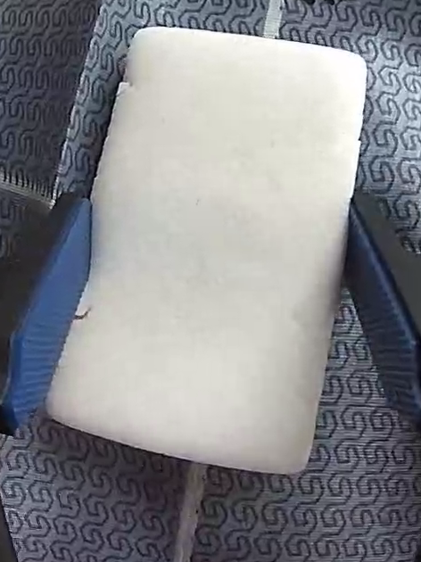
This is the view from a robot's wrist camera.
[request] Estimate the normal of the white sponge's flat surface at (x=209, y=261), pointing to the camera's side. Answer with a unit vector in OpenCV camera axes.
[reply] (-0.09, -0.06, -0.99)
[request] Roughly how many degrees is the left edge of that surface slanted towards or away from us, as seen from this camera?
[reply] Away by 5°
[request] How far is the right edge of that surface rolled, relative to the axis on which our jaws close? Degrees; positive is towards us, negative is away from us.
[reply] 5
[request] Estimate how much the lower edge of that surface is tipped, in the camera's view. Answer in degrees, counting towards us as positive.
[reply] 6
